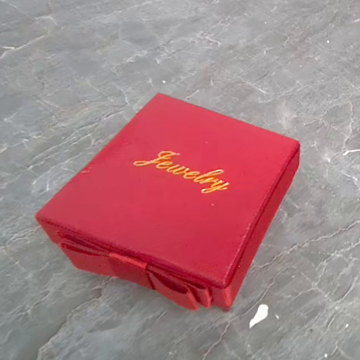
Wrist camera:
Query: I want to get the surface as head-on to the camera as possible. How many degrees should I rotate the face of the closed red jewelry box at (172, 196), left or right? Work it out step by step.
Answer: Normal (right, down, forward): x=-0.17, y=-0.62, z=-0.76
Result: turn it right by 13 degrees
